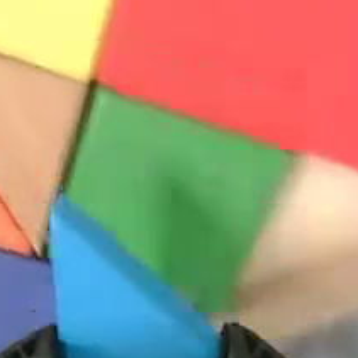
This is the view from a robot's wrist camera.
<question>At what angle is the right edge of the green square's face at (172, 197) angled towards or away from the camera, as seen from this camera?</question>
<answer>1 deg away</answer>
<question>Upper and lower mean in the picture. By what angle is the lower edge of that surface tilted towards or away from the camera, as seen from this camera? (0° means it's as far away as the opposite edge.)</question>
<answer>26 deg away</answer>
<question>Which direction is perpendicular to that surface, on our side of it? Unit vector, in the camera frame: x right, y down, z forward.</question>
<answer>[0.03, 0.41, -0.91]</answer>
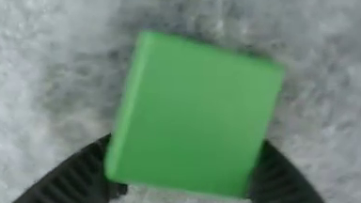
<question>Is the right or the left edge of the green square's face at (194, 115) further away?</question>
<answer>right</answer>
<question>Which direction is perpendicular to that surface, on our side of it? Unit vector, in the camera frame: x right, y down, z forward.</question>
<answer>[0.23, 0.47, -0.85]</answer>
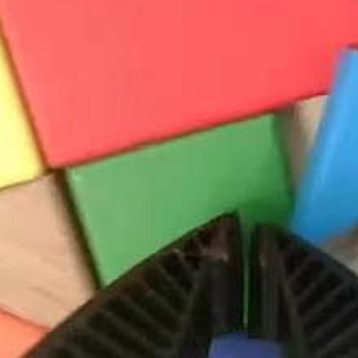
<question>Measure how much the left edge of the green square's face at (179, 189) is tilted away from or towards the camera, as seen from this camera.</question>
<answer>2 deg away</answer>
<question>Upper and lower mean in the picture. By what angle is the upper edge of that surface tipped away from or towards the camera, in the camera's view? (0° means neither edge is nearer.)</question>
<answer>18 deg towards</answer>
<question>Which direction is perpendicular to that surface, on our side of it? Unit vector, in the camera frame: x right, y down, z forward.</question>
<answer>[-0.04, 0.29, -0.96]</answer>
